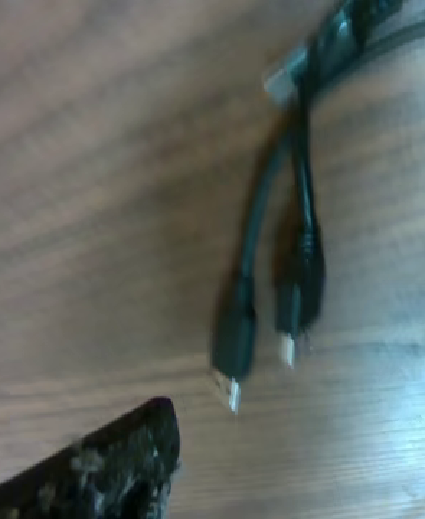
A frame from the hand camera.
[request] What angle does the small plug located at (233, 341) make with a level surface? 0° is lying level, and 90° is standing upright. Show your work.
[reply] Ends: lower (224, 411); upper (241, 275)
Axis, upper to lower (right, down, forward): (-0.08, 0.88, 0.47)
Up: (-0.29, 0.38, -0.88)
Result: 3 deg
